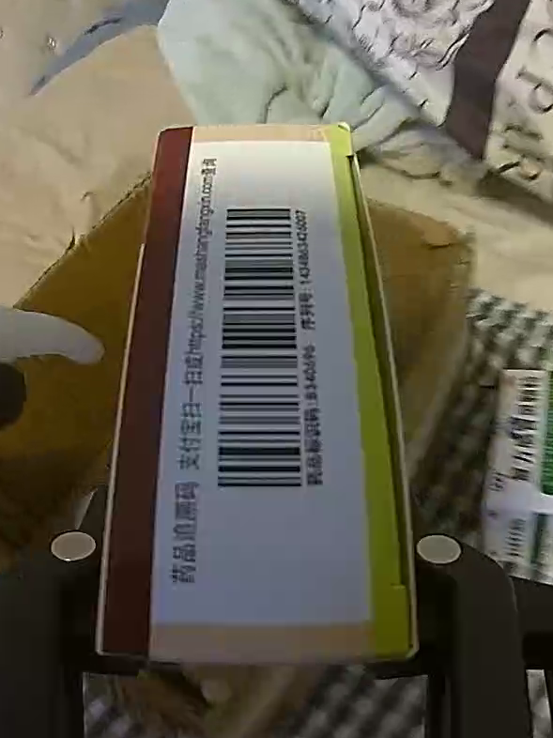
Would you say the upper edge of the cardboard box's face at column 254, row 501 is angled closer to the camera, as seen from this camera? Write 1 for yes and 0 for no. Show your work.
Normal (right, down, forward): (0.04, -0.51, -0.86)
Result: 0
